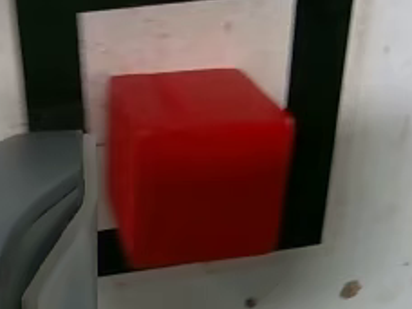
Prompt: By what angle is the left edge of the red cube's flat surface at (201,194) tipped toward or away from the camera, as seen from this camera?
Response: toward the camera by 18°

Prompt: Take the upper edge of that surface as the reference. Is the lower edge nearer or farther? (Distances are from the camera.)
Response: farther

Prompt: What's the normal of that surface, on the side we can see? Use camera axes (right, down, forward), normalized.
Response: (0.28, 0.42, -0.86)

